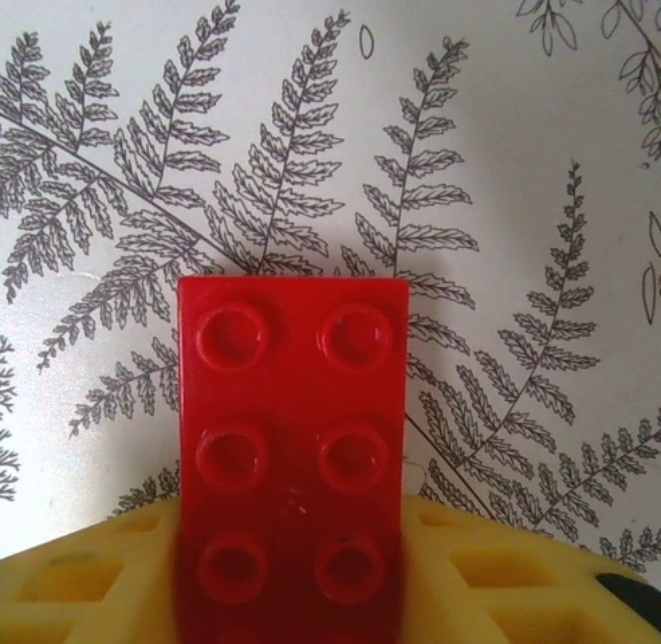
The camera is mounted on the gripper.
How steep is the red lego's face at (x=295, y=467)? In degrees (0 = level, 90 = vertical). 2 degrees
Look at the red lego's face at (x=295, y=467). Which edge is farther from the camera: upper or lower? the lower edge
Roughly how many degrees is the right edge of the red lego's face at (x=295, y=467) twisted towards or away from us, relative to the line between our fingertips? towards us by 1 degree
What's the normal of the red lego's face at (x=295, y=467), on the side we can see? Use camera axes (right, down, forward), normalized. x=0.08, y=0.08, z=-0.99
